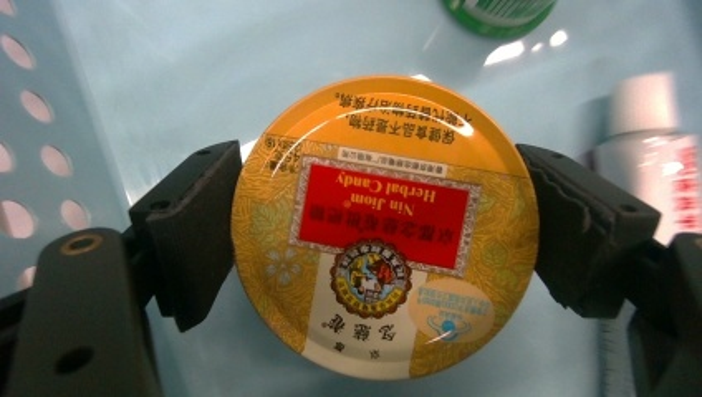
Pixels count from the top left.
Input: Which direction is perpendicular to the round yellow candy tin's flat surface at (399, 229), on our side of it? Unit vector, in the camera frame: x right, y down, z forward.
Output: x=-0.06, y=-0.01, z=-1.00
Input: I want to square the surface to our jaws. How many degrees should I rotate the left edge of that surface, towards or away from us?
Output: turn it 4° towards us
